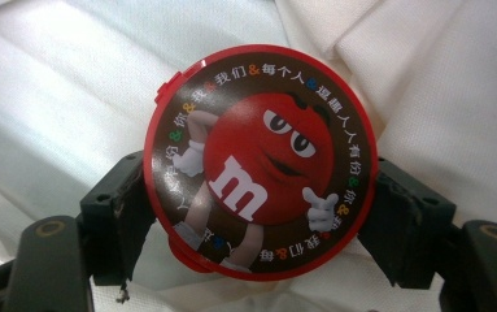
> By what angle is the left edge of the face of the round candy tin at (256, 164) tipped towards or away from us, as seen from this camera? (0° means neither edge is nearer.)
Towards by 8°.
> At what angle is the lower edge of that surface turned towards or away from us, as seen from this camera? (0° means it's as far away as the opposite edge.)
Away by 1°.
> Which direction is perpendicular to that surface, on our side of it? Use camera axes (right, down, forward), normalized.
x=0.11, y=-0.01, z=-0.99
